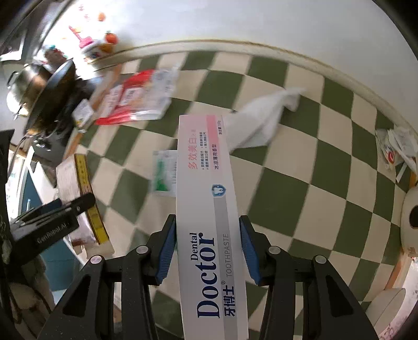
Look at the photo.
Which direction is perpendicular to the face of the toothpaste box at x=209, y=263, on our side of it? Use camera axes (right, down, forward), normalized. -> (0.03, -0.62, -0.78)
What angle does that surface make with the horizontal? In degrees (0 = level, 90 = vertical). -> 26°.
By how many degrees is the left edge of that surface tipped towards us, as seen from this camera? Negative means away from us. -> 2
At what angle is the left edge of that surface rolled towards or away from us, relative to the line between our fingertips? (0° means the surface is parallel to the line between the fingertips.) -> Towards by 1°.
